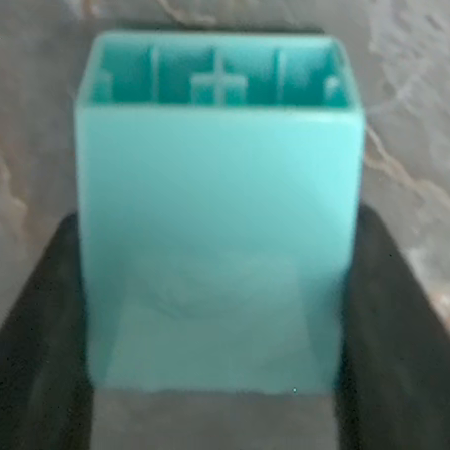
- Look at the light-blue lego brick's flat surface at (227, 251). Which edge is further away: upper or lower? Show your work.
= Normal (right, down, forward): [0.01, 0.63, -0.78]
Result: the lower edge
